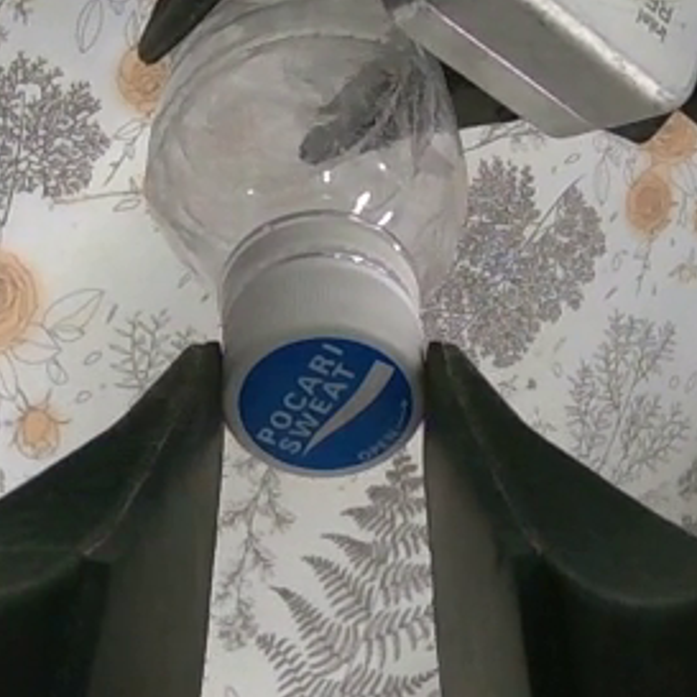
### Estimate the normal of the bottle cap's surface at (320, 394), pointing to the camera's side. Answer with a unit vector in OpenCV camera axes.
x=0.09, y=0.55, z=-0.83

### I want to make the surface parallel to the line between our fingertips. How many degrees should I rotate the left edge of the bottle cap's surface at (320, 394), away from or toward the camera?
turn it away from the camera by 5°

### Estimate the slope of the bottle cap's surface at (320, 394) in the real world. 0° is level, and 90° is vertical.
27°

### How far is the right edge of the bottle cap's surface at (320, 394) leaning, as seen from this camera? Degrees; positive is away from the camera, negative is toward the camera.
5

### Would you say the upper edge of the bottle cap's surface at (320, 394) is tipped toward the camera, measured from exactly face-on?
yes

